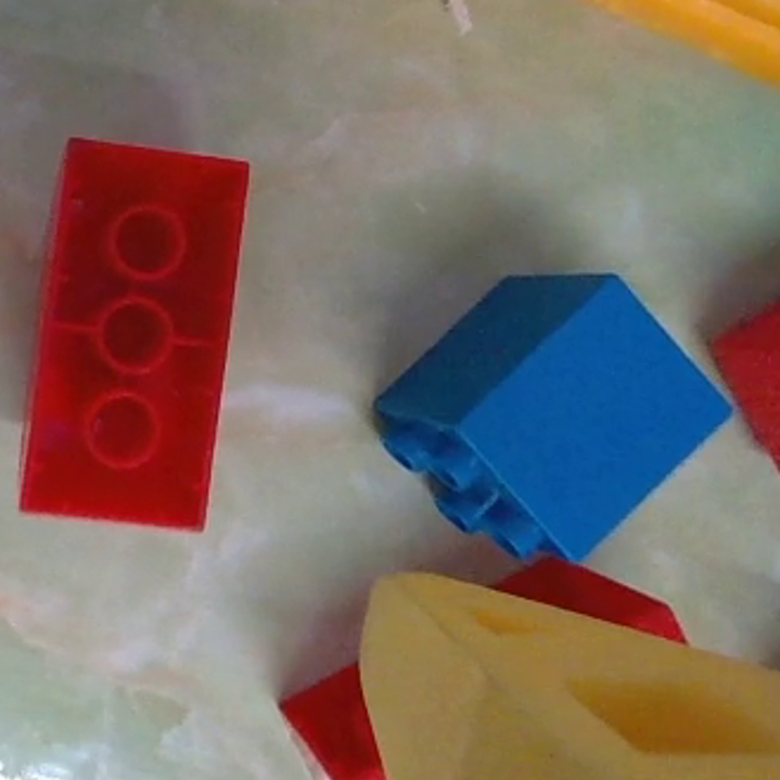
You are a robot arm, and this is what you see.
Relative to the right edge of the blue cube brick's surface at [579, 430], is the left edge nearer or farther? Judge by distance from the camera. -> Nearer
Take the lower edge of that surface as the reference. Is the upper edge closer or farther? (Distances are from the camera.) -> Closer
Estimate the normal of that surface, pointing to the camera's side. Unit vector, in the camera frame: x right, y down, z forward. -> [0.42, 0.10, -0.90]
